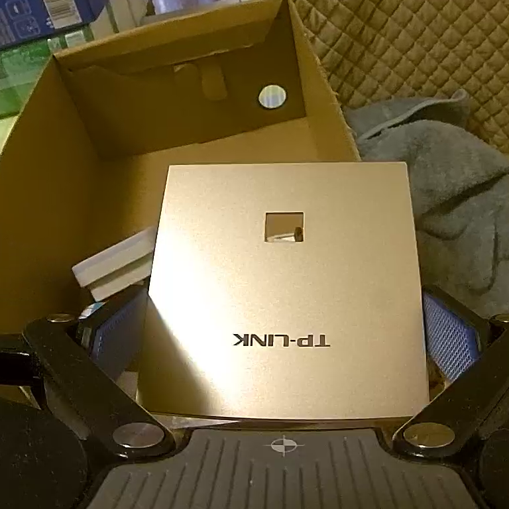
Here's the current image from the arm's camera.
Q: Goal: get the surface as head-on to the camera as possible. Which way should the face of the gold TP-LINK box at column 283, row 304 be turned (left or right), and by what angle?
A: turn it 4° right
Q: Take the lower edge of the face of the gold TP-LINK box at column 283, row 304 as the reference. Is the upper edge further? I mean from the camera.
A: yes
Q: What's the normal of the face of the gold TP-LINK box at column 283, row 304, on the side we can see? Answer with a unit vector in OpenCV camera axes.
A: [-0.11, -0.40, -0.91]
